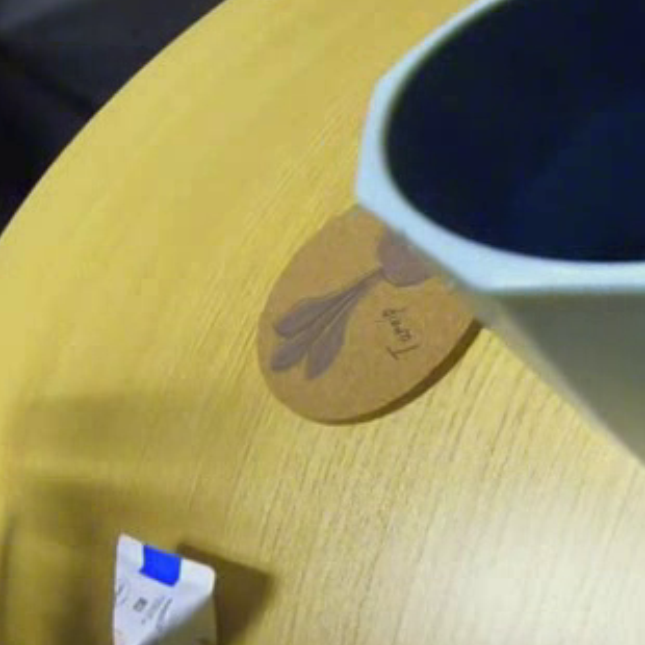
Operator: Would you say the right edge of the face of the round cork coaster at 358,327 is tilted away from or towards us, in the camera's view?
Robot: towards
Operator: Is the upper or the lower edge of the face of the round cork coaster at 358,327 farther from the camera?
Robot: upper
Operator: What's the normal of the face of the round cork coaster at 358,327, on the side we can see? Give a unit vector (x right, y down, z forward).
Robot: (-0.61, -0.44, -0.66)
